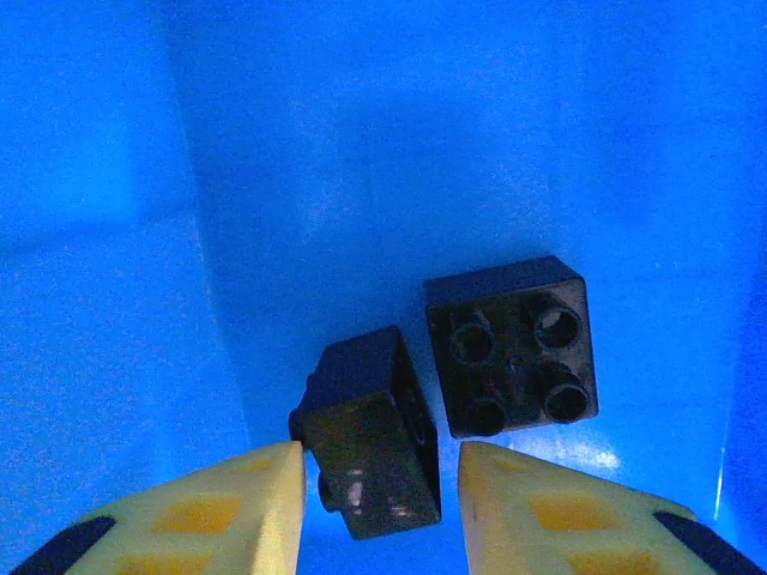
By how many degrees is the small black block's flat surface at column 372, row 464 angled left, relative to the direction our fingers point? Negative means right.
4
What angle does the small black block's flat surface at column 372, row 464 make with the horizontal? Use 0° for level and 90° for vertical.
2°
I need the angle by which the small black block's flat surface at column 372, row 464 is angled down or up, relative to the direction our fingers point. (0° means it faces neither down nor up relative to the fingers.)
Up by 6°
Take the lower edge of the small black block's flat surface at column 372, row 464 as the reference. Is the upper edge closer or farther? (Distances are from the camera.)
Closer
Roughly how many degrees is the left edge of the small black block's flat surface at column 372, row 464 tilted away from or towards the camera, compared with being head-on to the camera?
Away by 6°
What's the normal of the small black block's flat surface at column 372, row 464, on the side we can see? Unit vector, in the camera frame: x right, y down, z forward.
[-0.05, 0.34, -0.94]
